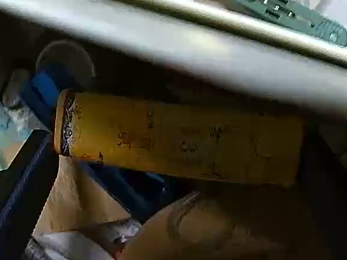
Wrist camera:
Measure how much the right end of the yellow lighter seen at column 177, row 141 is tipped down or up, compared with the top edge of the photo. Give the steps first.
Ends: right column 302, row 153; left column 54, row 122
Result: 7 degrees down.
